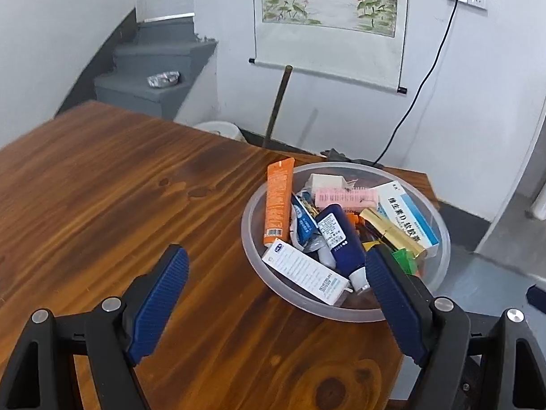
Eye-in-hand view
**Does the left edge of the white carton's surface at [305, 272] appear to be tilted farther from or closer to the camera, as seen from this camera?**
Farther from the camera

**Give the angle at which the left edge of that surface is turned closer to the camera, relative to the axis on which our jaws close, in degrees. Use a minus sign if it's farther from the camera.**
-19

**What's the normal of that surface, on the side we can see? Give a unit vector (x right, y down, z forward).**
(-0.31, -0.42, -0.85)

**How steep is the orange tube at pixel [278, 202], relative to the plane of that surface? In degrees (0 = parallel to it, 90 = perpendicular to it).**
3 degrees

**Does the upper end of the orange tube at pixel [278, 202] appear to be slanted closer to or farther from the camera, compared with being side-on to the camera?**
Farther from the camera

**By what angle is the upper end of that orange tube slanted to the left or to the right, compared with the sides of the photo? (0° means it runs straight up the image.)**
4 degrees to the right

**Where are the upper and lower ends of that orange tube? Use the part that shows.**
[280, 156] and [275, 247]

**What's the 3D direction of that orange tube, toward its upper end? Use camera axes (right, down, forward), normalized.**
(0.06, -0.88, 0.46)

